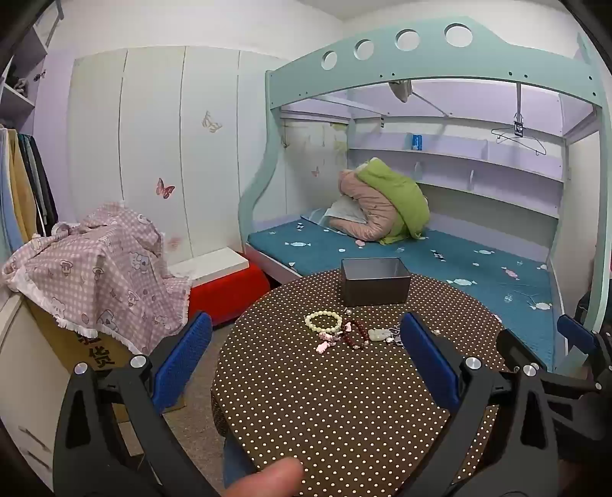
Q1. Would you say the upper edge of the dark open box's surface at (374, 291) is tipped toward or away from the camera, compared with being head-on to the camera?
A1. toward

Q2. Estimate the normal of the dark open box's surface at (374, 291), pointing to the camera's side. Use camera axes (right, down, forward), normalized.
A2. [-0.03, 0.39, -0.92]

